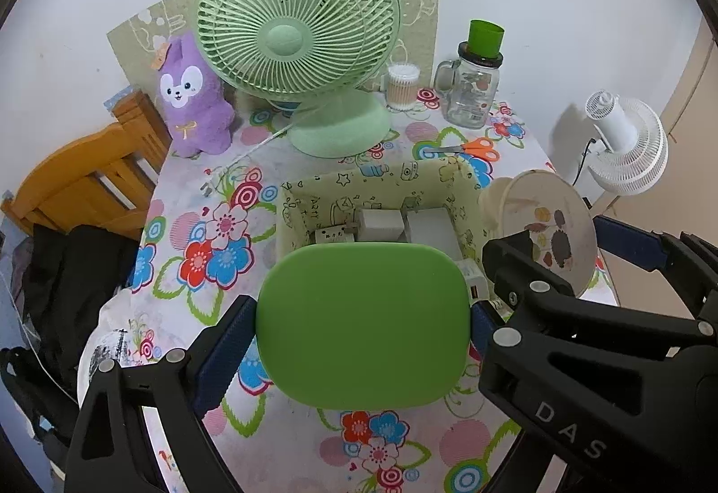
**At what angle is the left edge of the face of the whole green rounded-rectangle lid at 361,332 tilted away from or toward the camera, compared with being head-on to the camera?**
0 degrees

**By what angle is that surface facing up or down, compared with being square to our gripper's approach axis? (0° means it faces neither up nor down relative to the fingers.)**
28 degrees up

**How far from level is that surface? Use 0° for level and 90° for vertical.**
18 degrees

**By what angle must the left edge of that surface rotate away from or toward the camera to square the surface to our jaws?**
Turn it 1 degree toward the camera

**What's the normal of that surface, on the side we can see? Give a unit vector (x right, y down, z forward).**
(-0.01, -0.14, -0.99)

